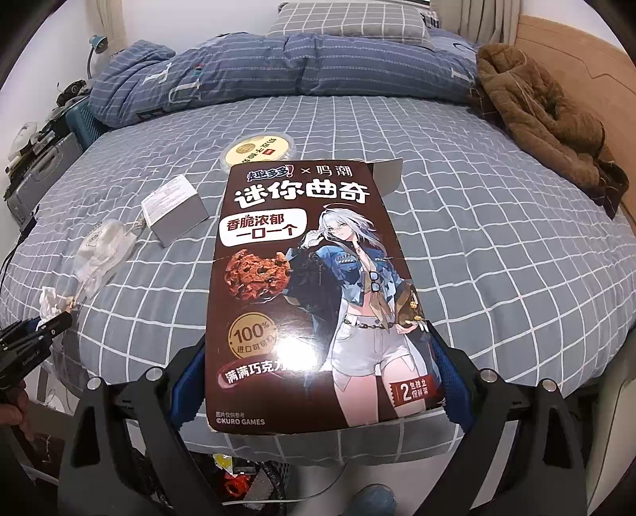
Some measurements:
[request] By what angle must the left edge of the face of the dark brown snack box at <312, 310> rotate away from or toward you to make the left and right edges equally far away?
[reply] Turn it 2 degrees away from me.
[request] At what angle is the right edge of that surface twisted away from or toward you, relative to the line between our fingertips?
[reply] 4 degrees away from me.
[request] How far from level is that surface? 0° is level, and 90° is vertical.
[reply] 7 degrees.
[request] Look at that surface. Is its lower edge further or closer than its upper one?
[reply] Closer.
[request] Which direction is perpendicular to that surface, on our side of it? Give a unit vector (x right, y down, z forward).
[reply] x=0.05, y=-0.57, z=-0.82
